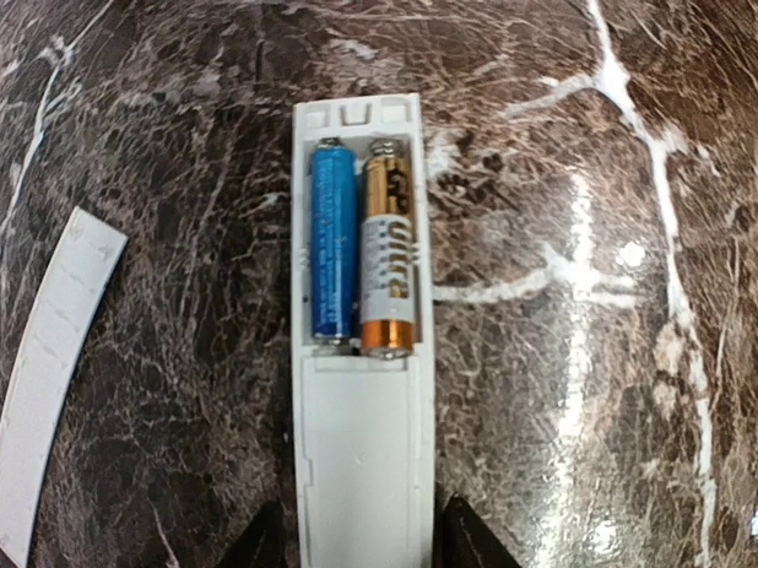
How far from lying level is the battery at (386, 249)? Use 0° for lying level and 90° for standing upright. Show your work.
Ends: lower (385, 358); upper (387, 139)
Axis, upper to lower (right, down, forward): (-0.02, 0.97, -0.25)
Up: (-0.07, -0.14, -0.99)
Result: 7 deg.
